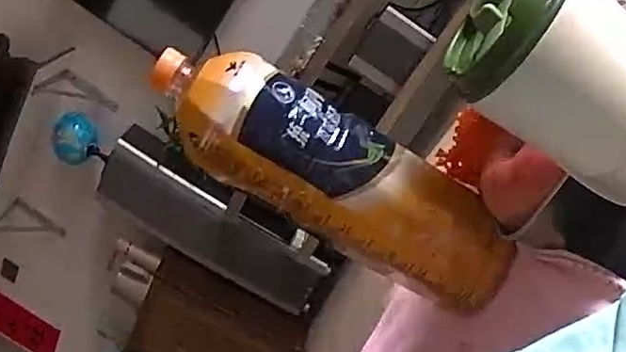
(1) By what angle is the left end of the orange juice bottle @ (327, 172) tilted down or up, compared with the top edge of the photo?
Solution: up by 33°
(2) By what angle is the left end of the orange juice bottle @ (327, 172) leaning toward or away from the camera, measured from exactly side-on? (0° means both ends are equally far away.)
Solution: toward by 6°
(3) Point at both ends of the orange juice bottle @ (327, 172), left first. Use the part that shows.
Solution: (158, 58) and (503, 279)
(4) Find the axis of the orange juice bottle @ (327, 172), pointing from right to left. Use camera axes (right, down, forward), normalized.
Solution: x=-0.85, y=-0.52, z=-0.08
